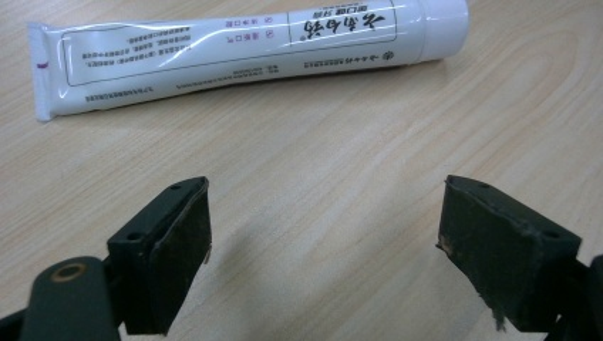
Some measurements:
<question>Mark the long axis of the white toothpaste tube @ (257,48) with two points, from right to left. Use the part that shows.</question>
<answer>(467,29) and (18,72)</answer>
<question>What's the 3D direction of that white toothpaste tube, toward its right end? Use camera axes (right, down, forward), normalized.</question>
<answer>x=1.00, y=-0.08, z=-0.05</answer>
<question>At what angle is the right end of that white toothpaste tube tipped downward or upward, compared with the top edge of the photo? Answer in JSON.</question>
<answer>{"direction": "up", "degrees": 5}</answer>
